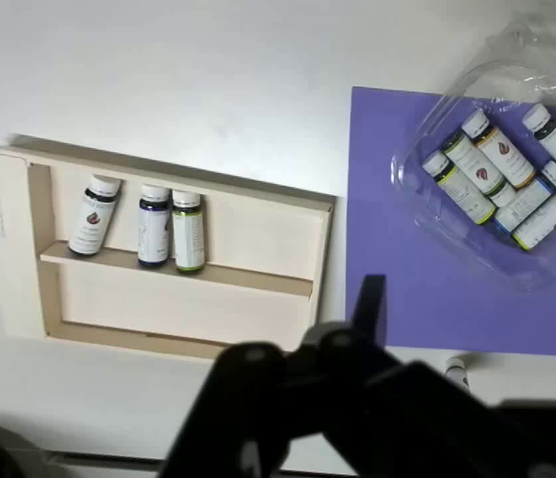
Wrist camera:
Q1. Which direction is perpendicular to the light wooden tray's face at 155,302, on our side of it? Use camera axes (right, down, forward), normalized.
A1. x=-0.22, y=0.37, z=-0.90

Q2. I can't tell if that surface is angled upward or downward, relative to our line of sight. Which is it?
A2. down

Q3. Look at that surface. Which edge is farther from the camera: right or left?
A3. left

